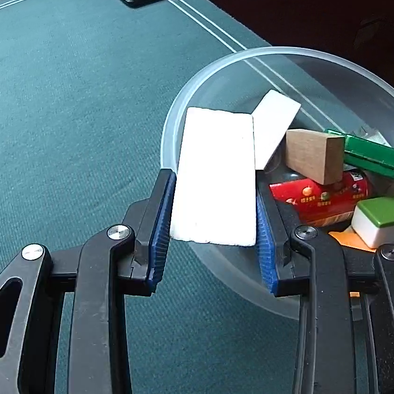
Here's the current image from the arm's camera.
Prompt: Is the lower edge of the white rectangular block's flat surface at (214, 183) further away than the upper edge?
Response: no

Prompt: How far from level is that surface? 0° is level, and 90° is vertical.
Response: 2 deg

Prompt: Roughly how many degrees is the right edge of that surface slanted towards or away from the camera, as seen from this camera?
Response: away from the camera by 7 deg

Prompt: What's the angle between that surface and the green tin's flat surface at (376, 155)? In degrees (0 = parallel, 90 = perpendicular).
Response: 43 deg

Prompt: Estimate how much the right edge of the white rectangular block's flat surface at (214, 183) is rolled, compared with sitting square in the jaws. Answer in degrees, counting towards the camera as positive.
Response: -5

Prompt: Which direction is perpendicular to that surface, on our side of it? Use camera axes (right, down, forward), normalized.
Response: (0.06, -0.39, -0.92)

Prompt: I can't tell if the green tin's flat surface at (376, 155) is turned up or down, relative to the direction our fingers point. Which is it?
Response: up

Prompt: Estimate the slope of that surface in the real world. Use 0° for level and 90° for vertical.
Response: 44 deg

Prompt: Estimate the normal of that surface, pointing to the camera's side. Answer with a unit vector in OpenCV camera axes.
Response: (-0.53, 0.04, -0.84)

